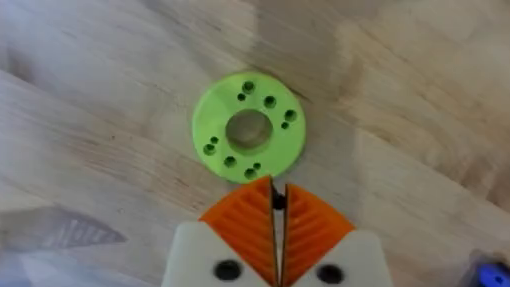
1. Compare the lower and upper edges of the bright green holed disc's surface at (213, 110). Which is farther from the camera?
The lower edge.
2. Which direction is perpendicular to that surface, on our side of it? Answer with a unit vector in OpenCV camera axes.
x=0.04, y=0.33, z=-0.94
